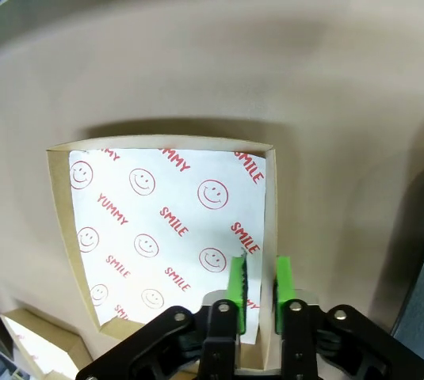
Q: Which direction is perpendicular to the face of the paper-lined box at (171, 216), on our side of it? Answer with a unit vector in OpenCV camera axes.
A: x=-0.23, y=0.32, z=-0.92
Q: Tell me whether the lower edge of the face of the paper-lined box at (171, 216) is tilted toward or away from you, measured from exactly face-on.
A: Away
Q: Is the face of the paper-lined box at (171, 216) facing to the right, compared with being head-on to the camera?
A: No
